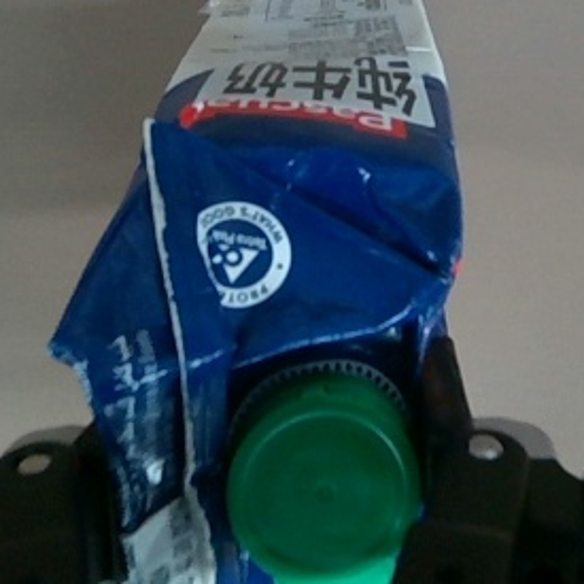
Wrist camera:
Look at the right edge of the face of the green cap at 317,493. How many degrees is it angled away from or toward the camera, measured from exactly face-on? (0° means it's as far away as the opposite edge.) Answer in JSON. {"direction": "toward", "degrees": 2}
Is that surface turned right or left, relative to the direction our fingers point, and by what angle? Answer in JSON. {"direction": "none", "degrees": 0}
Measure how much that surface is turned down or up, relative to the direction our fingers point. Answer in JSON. {"direction": "up", "degrees": 1}
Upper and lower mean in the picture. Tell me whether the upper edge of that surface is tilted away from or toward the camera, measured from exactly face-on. toward
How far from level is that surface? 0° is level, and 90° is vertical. 17°
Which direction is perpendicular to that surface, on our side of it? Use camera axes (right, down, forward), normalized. [-0.07, 0.35, -0.94]
